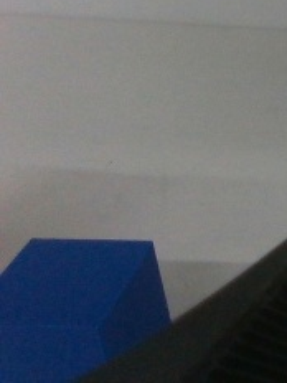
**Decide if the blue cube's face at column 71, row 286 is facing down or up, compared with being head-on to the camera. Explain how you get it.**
Normal (right, down, forward): x=-0.15, y=-0.83, z=-0.54
Result: up

